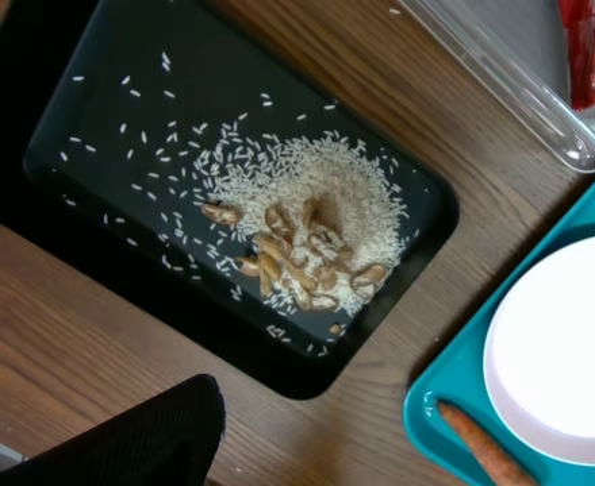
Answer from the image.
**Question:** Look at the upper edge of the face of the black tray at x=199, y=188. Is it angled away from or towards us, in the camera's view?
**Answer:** Towards us.

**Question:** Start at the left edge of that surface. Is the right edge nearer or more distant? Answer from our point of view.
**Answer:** Nearer.

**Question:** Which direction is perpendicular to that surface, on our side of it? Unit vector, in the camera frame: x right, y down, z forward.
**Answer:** [-0.29, 0.26, -0.92]

